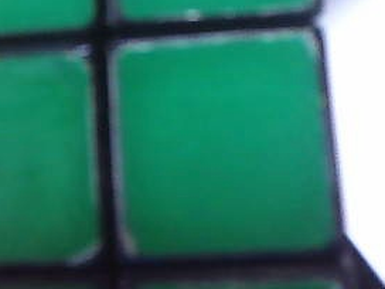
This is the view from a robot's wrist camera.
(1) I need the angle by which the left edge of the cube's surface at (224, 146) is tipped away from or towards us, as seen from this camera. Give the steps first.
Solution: Normal (right, down, forward): x=-0.05, y=0.14, z=-0.99
Result: 0 degrees
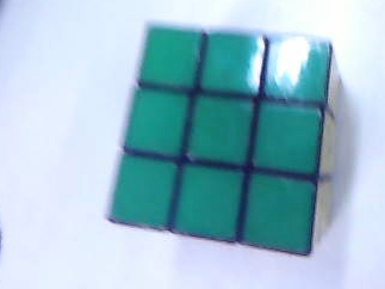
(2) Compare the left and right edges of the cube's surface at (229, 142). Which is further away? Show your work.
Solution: Normal (right, down, forward): x=-0.28, y=-0.06, z=-0.96
Result: left
